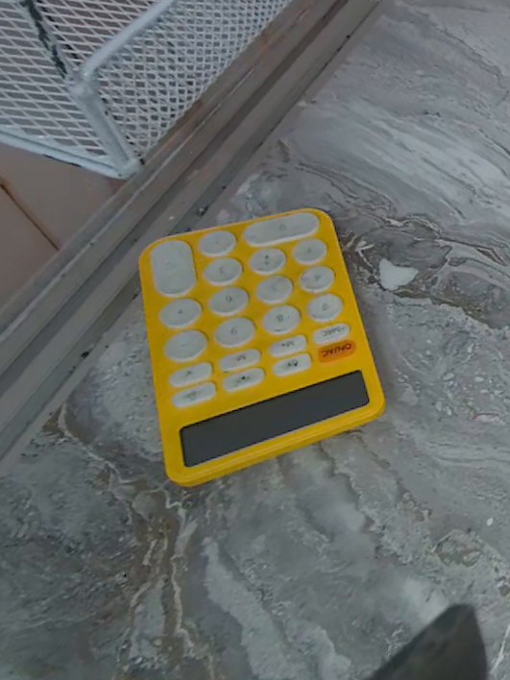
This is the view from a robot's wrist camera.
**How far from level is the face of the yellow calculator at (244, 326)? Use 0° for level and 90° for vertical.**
3 deg

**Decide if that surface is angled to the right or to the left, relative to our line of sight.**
left

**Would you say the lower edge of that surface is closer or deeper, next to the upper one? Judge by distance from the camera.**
closer

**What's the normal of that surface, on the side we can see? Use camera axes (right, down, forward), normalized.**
(-0.27, -0.52, -0.81)

